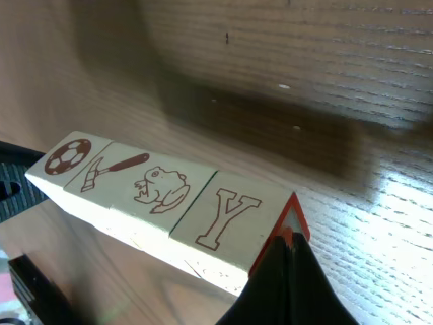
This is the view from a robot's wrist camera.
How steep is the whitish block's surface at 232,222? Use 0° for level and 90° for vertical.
62°
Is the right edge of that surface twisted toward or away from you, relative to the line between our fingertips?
toward me
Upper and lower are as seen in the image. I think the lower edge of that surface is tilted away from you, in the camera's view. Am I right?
no
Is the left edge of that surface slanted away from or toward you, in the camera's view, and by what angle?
away from me by 19°
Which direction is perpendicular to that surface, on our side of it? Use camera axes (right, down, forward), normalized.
x=-0.30, y=-0.67, z=-0.68
